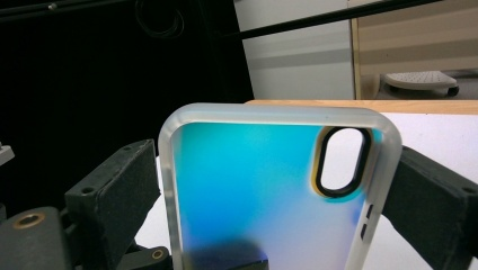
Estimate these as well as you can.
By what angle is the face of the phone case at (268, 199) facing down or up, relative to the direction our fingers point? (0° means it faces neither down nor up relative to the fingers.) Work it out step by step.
Normal (right, down, forward): [0.04, 0.42, -0.90]
Fingers: [-0.01, -0.30, 0.95]
Result: 8 degrees down
